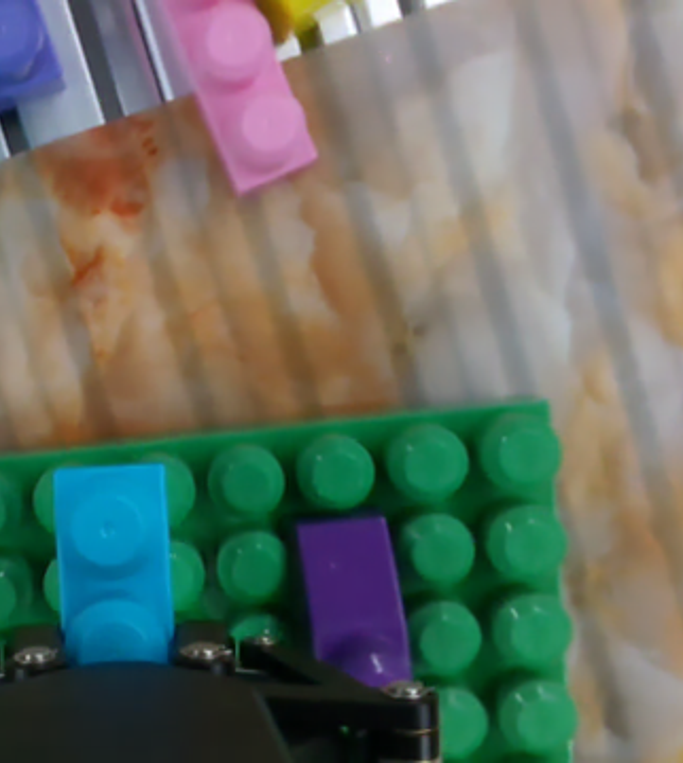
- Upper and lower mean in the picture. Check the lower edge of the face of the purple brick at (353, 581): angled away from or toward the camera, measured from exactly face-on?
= toward the camera
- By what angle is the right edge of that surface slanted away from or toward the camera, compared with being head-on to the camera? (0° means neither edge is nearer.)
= 5 degrees away from the camera
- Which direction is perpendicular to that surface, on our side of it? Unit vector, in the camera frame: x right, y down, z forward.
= x=0.07, y=-0.35, z=-0.94
